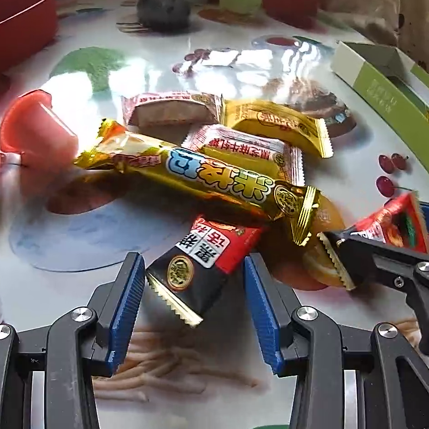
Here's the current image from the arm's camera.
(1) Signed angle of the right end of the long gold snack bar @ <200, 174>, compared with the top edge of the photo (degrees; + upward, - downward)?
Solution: -19
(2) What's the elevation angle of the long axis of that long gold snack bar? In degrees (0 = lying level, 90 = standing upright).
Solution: 1 degree.
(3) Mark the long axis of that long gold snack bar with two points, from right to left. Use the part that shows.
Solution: <316, 215> and <82, 136>
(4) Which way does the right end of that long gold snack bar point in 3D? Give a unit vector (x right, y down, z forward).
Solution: [0.94, 0.34, -0.05]
